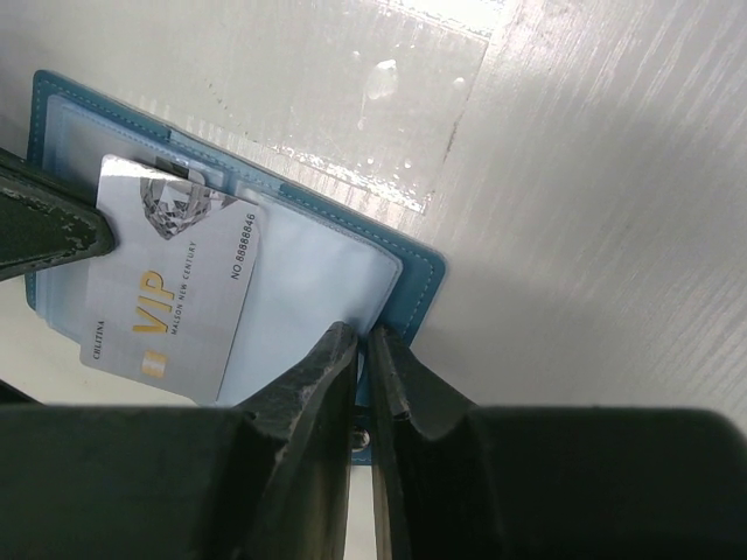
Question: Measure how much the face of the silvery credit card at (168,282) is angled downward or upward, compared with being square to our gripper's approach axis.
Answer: 28° up

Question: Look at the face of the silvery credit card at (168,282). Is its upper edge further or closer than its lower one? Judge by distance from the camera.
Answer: Closer

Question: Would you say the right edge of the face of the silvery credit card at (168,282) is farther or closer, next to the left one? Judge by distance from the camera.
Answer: Closer

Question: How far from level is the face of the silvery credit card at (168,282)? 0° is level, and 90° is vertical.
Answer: 7°

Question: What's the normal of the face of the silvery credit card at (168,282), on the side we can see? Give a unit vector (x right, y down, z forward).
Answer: (-0.13, 0.36, -0.92)

